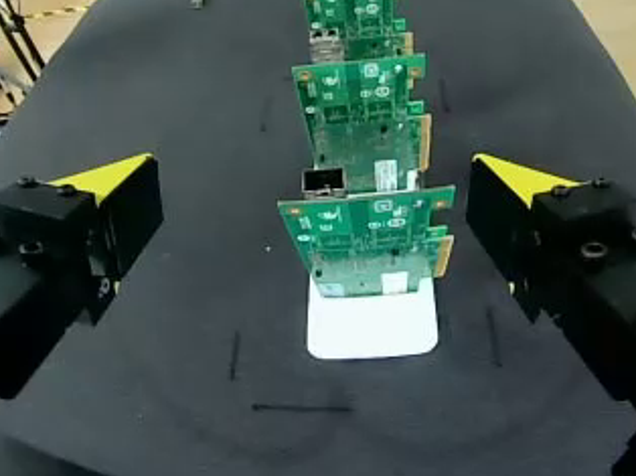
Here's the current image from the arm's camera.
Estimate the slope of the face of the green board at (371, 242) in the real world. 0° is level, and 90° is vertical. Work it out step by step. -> Normal (right, down, forward): (-0.02, 0.90, -0.44)
Up: (-0.16, -0.43, -0.89)
Result: 89 degrees
